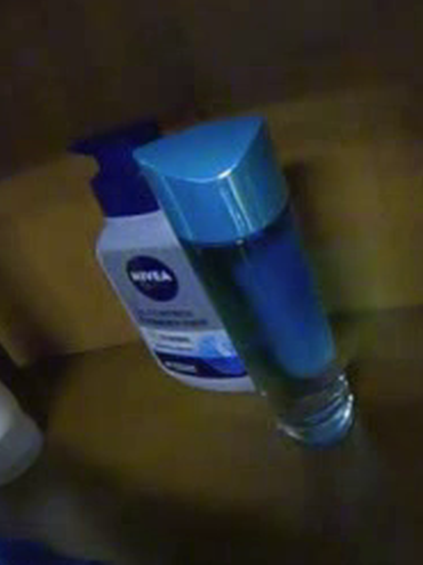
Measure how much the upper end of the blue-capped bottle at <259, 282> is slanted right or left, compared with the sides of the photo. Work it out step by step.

Ends: upper <195, 125>; lower <333, 441>
Result: left by 23 deg

